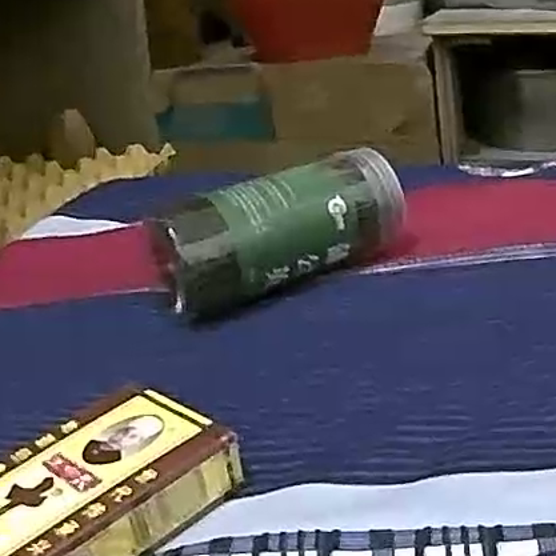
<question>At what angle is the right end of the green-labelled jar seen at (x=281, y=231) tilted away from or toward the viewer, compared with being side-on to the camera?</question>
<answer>27° away</answer>
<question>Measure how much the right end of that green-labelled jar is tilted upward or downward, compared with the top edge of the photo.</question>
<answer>22° up</answer>
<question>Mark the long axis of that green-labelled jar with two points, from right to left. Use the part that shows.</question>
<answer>(x=401, y=183) and (x=163, y=281)</answer>
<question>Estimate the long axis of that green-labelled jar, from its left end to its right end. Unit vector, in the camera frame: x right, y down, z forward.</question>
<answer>[0.83, -0.37, 0.43]</answer>
